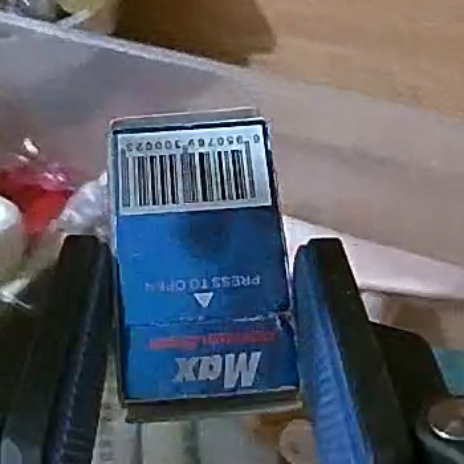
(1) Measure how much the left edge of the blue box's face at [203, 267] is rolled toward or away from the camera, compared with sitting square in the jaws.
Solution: 0 degrees
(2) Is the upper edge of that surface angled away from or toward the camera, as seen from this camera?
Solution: away
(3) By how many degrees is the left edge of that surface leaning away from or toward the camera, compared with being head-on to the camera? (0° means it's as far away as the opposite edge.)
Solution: 1 degree toward
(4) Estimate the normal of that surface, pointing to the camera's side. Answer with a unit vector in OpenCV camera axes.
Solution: x=0.05, y=-0.37, z=-0.93
